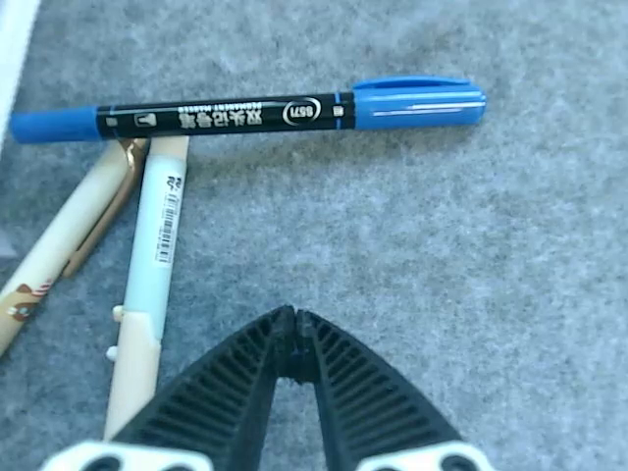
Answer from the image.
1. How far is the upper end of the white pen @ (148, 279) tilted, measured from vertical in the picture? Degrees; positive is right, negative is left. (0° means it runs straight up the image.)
8
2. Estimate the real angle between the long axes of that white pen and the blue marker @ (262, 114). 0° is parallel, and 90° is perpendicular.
79°
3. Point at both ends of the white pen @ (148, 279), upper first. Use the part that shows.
(170, 133) and (125, 439)
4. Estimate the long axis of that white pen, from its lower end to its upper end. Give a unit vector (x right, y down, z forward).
(0.10, -0.99, 0.13)
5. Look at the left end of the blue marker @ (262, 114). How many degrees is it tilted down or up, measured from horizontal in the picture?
4° down
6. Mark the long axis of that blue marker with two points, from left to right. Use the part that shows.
(11, 132) and (485, 97)
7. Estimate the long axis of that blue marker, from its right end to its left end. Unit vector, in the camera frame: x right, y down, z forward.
(-1.00, 0.09, -0.03)
